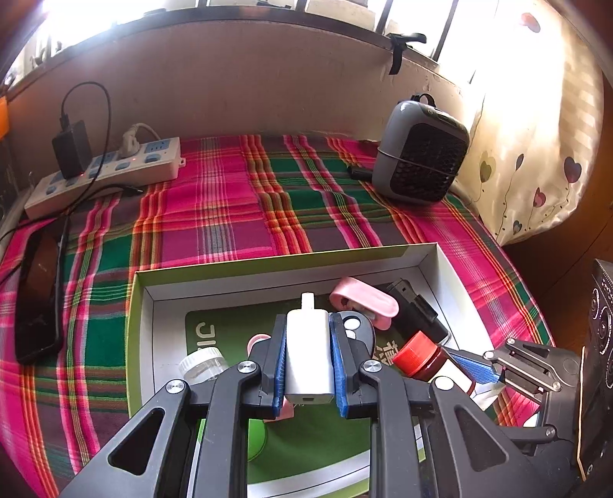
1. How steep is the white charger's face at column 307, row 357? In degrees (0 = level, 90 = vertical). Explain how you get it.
Normal (right, down, forward): (-0.05, -0.68, -0.73)
Up: (0.20, -0.65, -0.73)
Result: 14°
